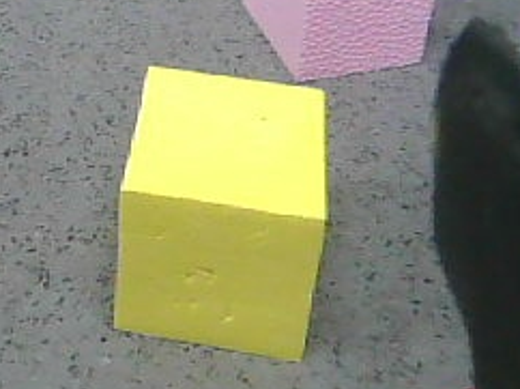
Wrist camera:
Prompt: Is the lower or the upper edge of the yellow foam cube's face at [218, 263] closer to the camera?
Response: the upper edge

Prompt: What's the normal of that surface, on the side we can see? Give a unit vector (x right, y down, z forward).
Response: x=-0.06, y=0.69, z=-0.72

